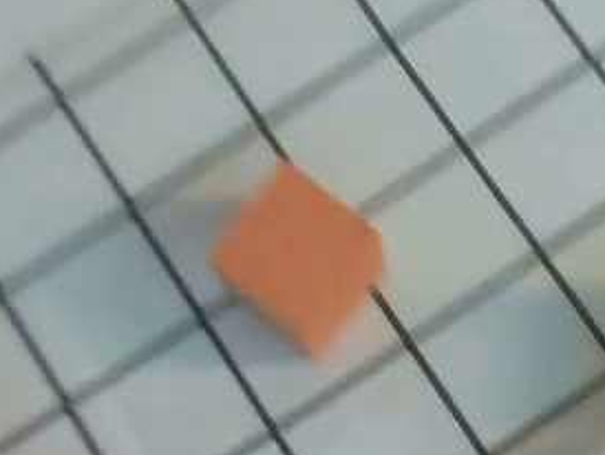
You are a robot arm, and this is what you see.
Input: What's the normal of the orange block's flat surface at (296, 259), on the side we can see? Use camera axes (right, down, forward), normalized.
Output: [-0.13, -0.23, -0.96]
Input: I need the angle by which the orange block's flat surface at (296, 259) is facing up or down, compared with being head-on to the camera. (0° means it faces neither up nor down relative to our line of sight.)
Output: 12° up
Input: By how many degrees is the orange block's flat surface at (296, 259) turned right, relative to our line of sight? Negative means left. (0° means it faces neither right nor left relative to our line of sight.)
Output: -8
